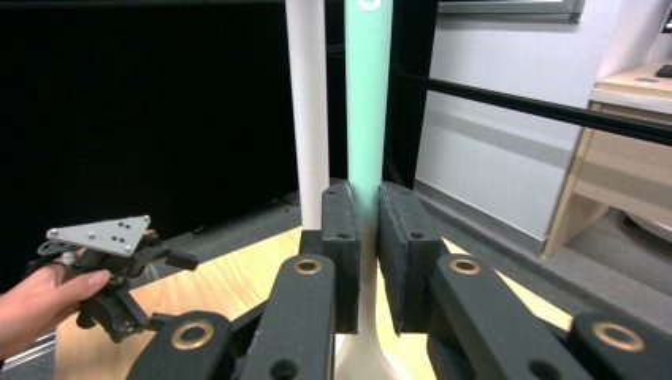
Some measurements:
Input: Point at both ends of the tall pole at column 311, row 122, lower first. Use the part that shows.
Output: column 315, row 230 and column 306, row 0
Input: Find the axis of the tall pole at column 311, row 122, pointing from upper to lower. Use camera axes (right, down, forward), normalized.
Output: (0.00, 0.87, 0.48)
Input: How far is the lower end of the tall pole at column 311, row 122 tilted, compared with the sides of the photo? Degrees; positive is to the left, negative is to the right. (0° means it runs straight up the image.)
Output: -2
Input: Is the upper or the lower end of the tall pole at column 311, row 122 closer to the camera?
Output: the upper end
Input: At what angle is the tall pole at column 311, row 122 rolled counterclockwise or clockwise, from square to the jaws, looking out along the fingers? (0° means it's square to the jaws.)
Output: 1 degree counterclockwise
